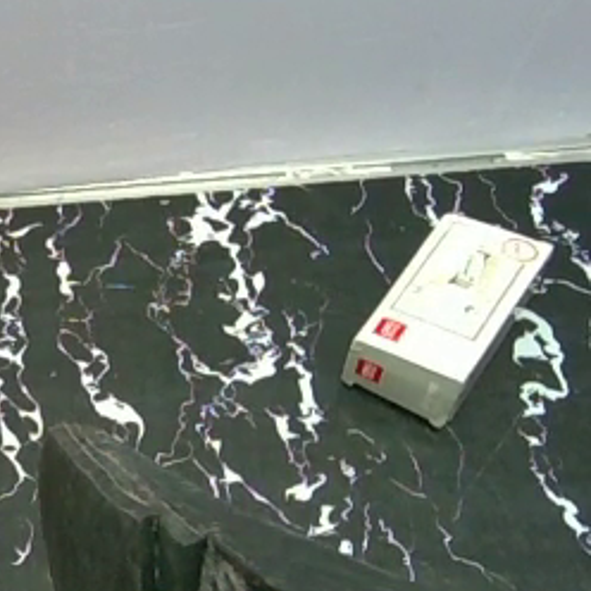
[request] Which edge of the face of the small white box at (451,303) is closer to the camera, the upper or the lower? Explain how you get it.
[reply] Normal (right, down, forward): (0.11, -0.67, -0.73)
Result: the lower edge
